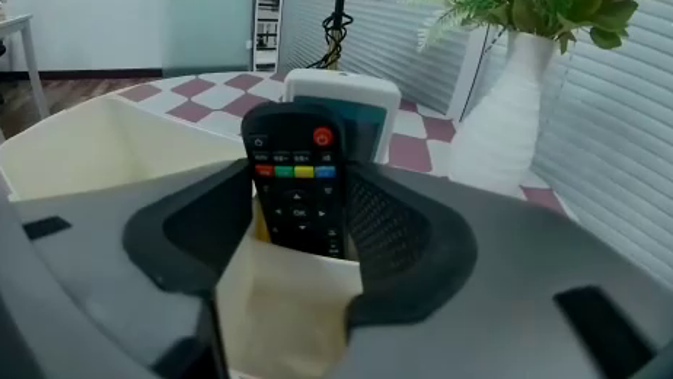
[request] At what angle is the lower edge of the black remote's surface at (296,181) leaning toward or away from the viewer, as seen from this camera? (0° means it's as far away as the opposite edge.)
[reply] 41° away from the viewer
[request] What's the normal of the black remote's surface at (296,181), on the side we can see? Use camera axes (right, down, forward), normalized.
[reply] [0.02, 0.67, -0.74]
